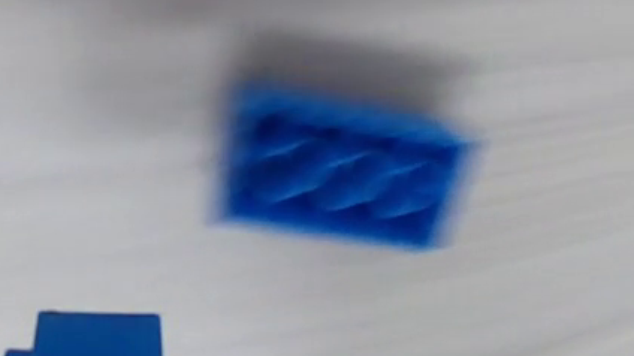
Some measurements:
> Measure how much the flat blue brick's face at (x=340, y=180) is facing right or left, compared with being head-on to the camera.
16° right.
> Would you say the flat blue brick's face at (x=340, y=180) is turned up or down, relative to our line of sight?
Down.
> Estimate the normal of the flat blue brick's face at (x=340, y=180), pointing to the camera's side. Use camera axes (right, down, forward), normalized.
[0.22, 0.38, -0.90]
